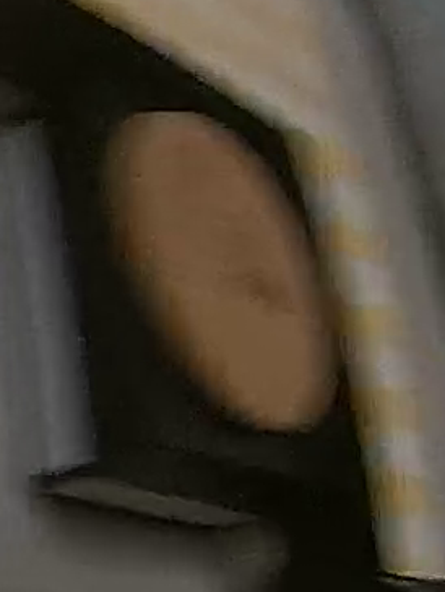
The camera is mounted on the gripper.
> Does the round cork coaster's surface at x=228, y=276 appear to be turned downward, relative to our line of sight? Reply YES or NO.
NO
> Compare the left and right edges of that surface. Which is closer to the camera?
Left
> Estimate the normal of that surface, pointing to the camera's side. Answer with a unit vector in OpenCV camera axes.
[0.80, -0.36, -0.48]
